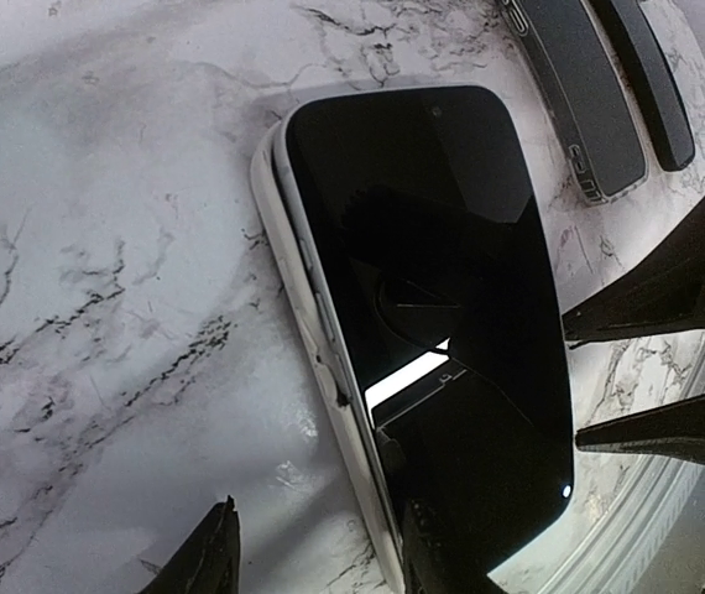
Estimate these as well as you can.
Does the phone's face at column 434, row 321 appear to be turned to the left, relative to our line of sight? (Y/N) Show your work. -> Normal (right, down, forward): [0.40, 0.02, -0.92]
Result: N
